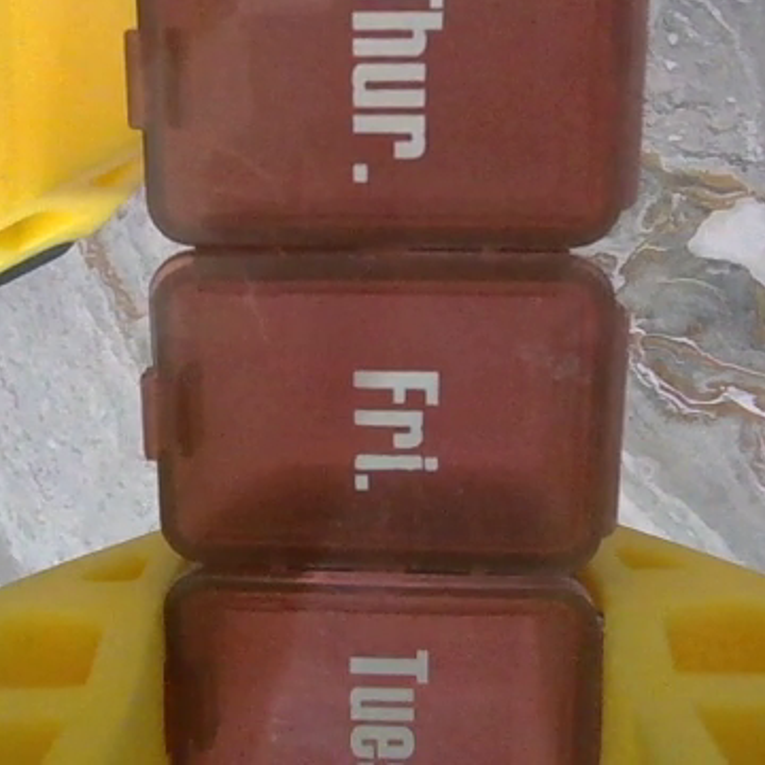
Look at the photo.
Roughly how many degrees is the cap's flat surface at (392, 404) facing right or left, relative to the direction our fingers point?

5 degrees left

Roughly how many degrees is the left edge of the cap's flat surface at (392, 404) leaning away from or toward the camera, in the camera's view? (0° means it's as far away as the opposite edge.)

3 degrees away from the camera

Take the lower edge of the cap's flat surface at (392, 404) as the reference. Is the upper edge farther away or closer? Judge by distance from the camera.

closer

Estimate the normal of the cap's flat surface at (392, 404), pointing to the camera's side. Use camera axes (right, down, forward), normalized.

[-0.06, 0.28, -0.96]

